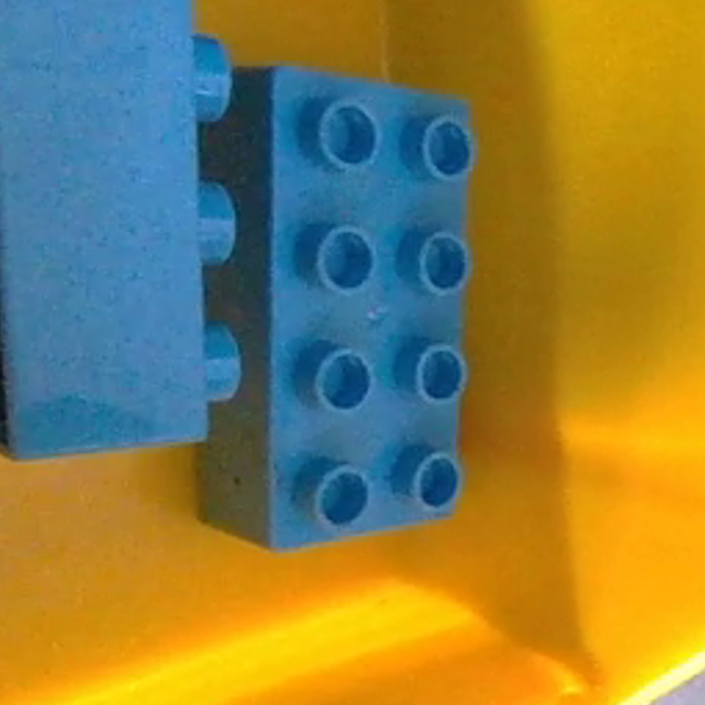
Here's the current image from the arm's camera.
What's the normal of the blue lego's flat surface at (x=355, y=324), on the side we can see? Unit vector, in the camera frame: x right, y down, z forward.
x=0.56, y=0.15, z=-0.82

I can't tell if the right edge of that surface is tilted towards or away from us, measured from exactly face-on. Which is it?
Away from us

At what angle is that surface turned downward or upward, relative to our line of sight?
9° downward

